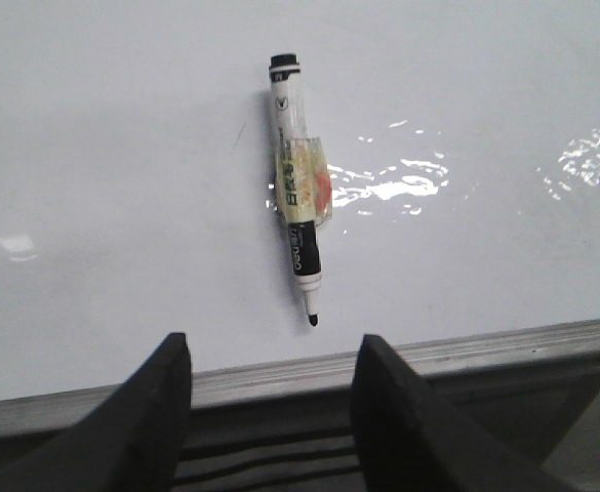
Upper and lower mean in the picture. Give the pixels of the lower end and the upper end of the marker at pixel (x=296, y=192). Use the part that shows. (x=313, y=325) and (x=279, y=55)
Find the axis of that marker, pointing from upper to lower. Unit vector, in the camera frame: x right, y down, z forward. [0.12, 0.96, 0.25]
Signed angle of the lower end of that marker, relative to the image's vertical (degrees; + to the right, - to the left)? 7
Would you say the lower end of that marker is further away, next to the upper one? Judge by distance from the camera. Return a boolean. True
